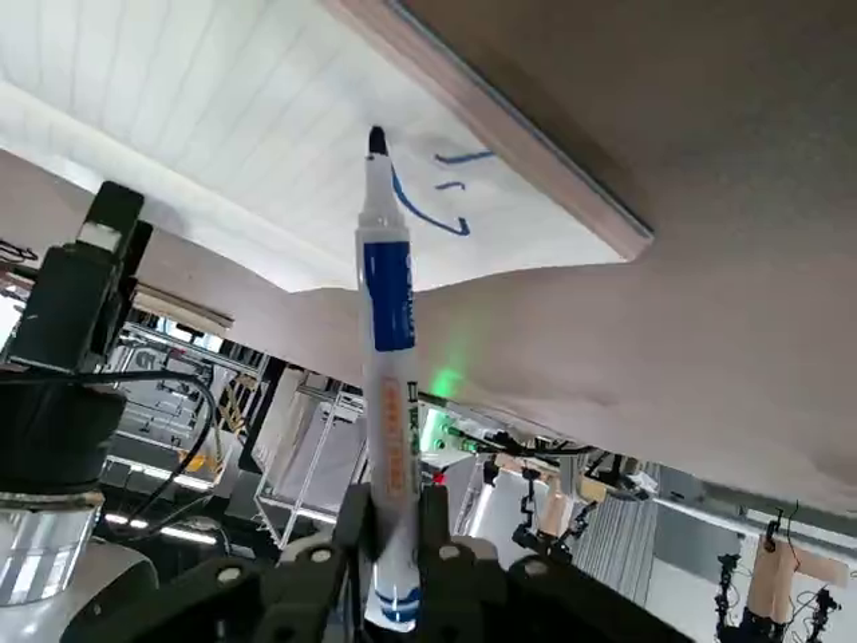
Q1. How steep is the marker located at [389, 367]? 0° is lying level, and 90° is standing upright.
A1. 58°

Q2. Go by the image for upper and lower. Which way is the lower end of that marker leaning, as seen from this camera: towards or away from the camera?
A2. Away

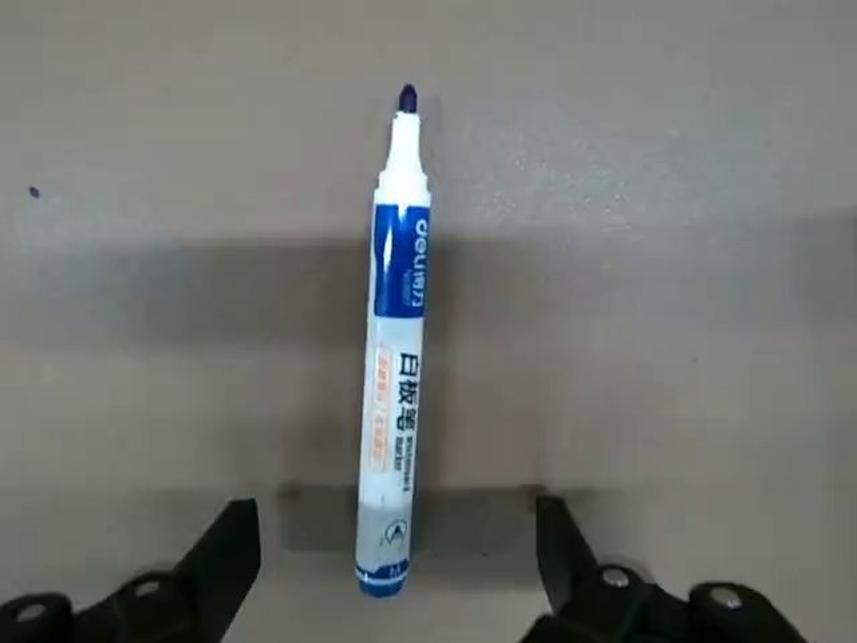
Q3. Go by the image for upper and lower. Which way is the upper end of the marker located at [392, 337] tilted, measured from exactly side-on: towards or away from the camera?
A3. Towards

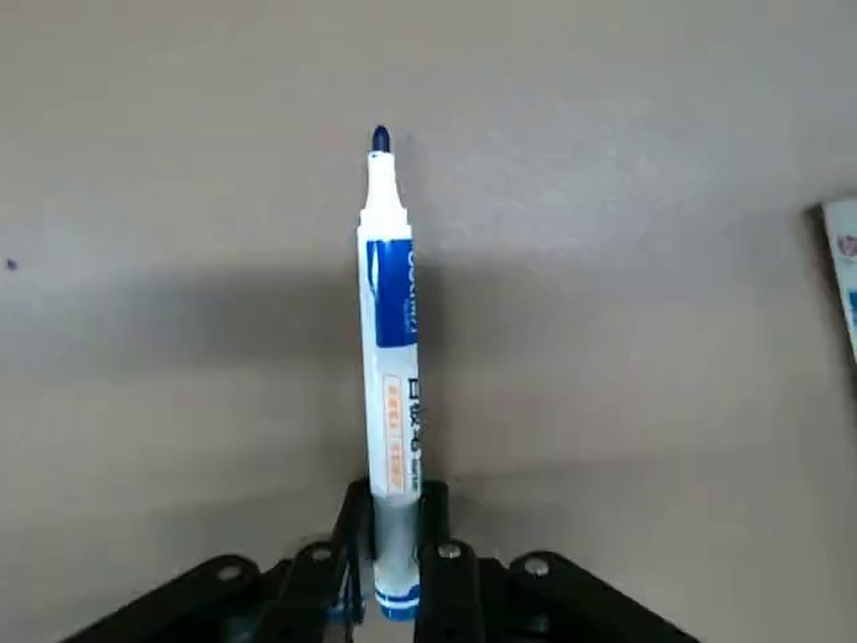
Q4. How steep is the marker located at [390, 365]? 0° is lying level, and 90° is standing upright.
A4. 2°

